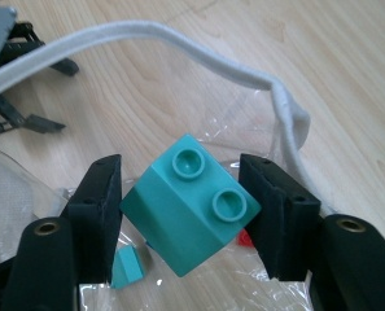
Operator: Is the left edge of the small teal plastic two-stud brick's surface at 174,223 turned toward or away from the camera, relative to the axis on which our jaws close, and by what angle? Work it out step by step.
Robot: Normal (right, down, forward): x=-0.32, y=0.24, z=-0.92
Line between the fingertips: x=0.99, y=0.01, z=0.13
Result: Away from the camera by 26°
